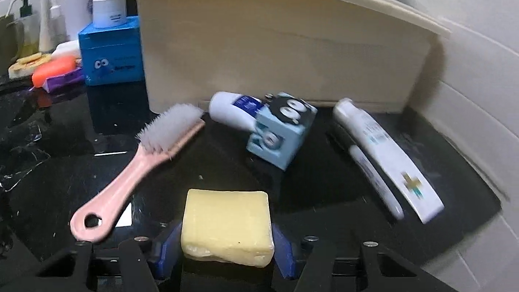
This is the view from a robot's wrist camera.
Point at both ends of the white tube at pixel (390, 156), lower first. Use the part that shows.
(436, 214) and (337, 102)
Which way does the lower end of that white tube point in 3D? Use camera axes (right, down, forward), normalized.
x=0.53, y=0.69, z=-0.49
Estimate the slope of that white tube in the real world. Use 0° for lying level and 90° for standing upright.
10 degrees
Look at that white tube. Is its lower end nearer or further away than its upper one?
nearer
